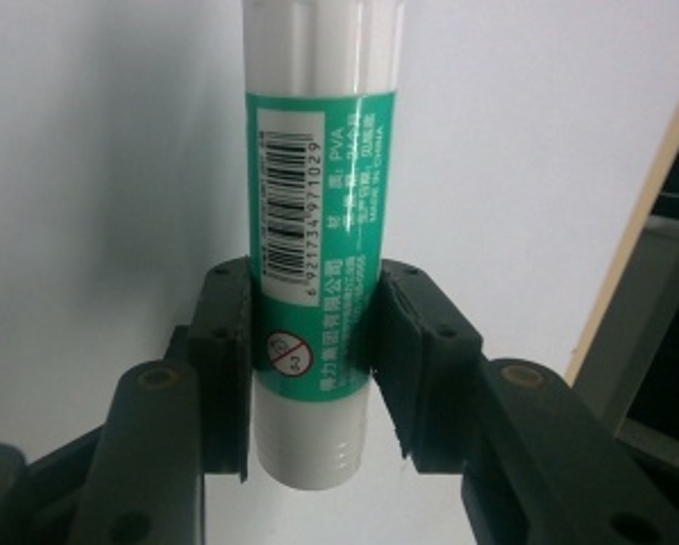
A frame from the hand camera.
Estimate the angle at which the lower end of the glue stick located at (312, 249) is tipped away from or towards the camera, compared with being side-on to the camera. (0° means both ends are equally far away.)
away by 21 degrees

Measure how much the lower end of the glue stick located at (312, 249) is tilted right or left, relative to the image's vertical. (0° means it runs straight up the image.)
left by 3 degrees

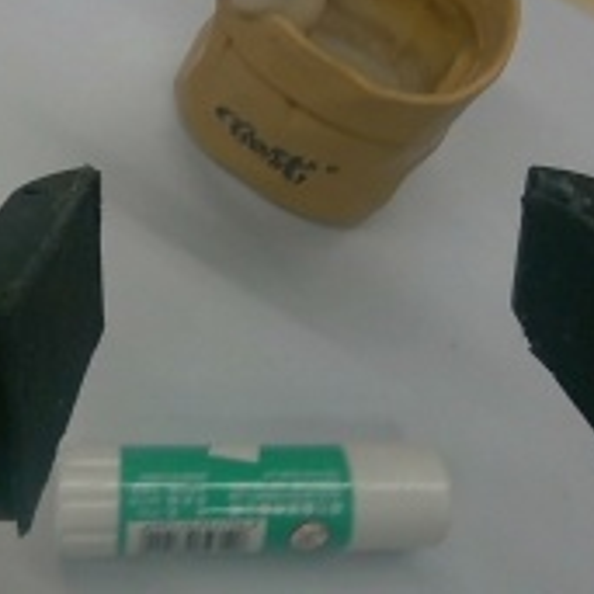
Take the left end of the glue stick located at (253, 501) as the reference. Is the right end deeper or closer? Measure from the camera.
deeper

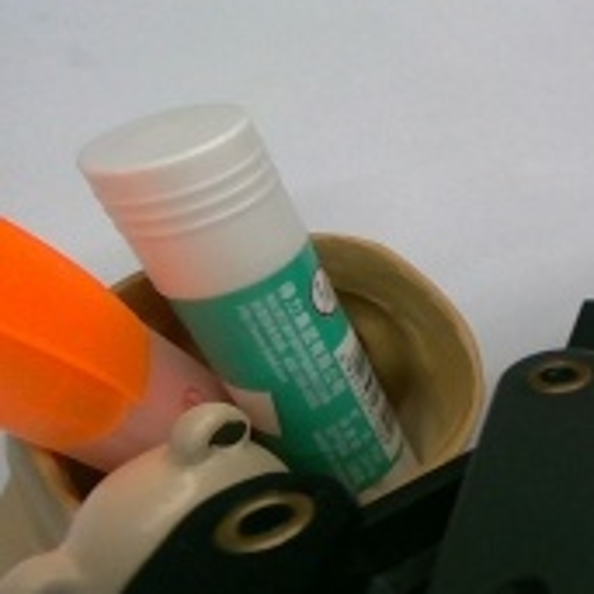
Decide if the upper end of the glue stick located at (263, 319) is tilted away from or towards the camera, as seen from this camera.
towards

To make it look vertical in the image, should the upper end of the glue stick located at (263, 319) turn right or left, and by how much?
turn it right by 31 degrees

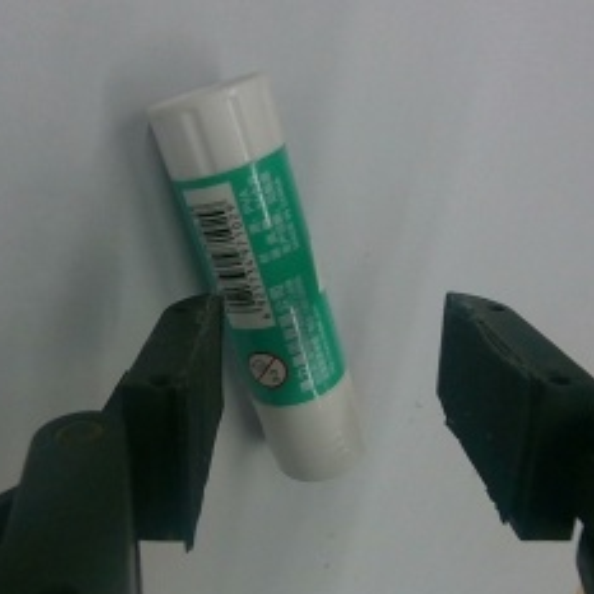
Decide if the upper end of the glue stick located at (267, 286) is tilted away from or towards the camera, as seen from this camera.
towards

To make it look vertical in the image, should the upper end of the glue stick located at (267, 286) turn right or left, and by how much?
turn it right by 18 degrees

